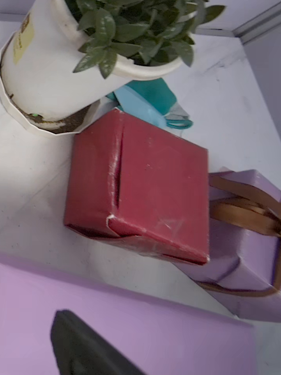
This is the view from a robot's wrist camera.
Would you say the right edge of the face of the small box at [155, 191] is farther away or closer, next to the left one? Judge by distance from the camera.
farther away
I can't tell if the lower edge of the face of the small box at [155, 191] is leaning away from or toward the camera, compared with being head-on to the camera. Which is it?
toward the camera
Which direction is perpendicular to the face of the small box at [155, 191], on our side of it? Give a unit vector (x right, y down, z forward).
(0.75, -0.23, -0.62)
